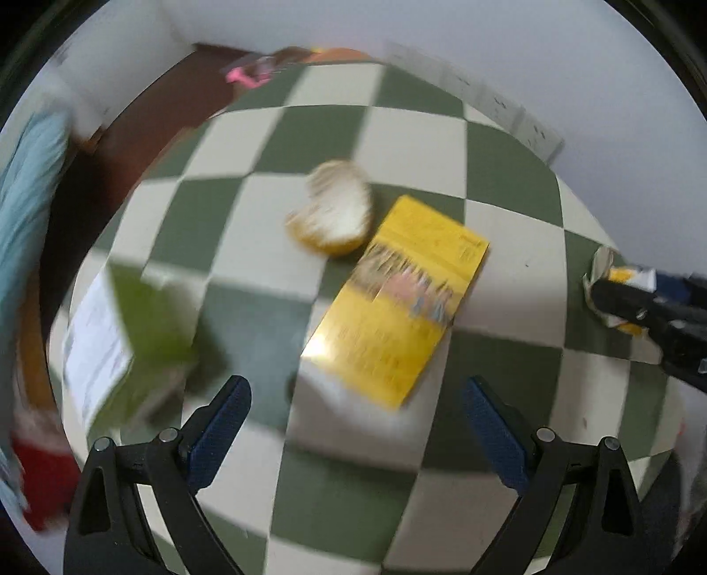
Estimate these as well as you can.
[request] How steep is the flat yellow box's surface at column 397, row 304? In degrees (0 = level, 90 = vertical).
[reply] 1 degree
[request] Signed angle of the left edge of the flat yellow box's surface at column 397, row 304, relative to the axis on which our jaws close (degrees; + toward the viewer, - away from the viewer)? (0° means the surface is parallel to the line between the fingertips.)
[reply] -6
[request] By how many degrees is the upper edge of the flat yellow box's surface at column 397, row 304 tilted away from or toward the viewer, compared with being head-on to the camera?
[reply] 9 degrees away
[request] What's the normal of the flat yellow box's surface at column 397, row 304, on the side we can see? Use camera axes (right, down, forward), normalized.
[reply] (-0.10, -0.23, -0.97)
